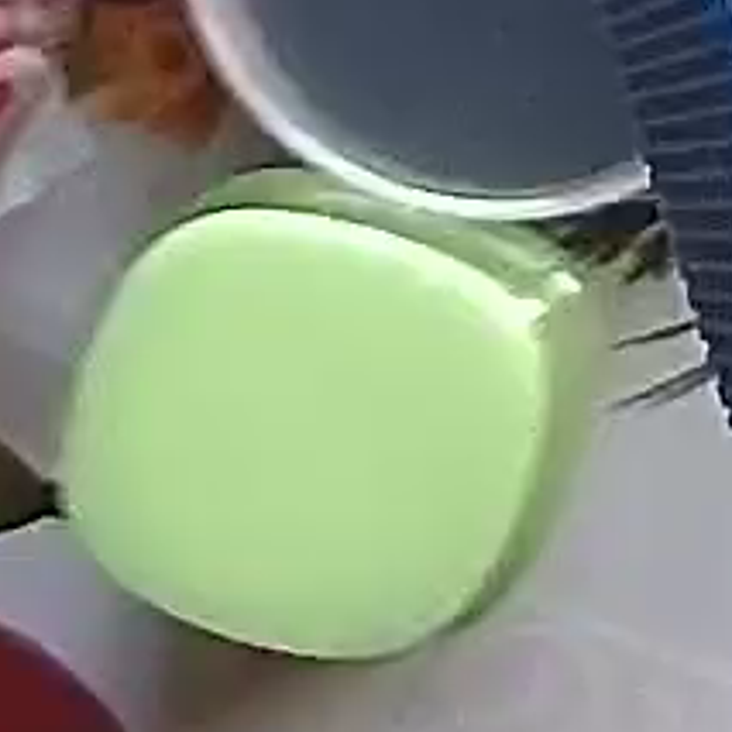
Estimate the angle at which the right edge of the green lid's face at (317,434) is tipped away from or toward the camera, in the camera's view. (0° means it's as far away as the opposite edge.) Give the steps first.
Normal (right, down, forward): x=-0.16, y=0.10, z=-0.98
Result: 10° toward
